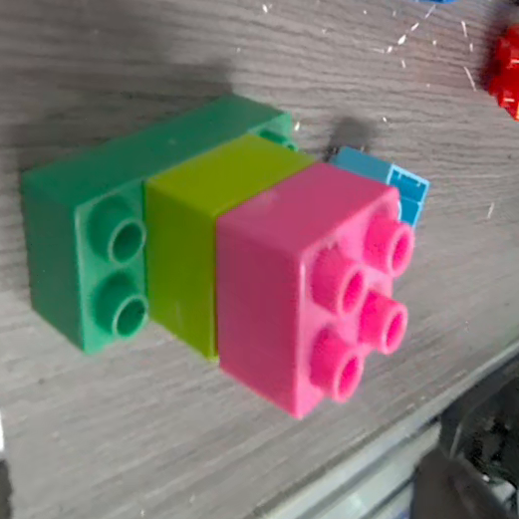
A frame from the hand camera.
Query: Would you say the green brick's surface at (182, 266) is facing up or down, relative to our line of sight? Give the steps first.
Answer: Normal (right, down, forward): x=-0.60, y=0.40, z=-0.70
Result: Down.
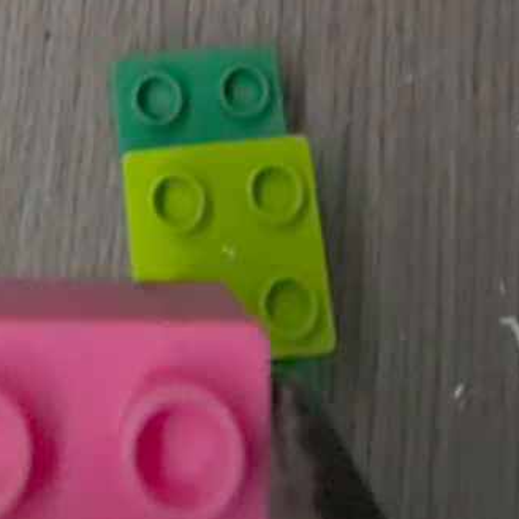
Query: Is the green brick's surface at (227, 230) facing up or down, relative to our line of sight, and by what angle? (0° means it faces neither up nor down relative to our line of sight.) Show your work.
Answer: Normal (right, down, forward): x=0.15, y=0.05, z=-0.99
Result: 2° down.
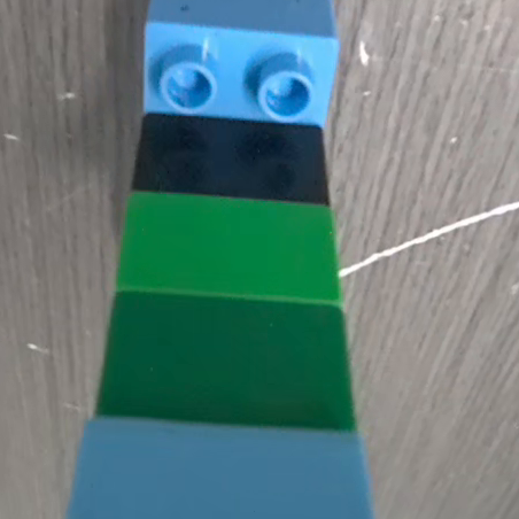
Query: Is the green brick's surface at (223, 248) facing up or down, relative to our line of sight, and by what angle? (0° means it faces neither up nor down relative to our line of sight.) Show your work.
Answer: Normal (right, down, forward): x=0.11, y=-0.63, z=-0.77
Result: 40° up.
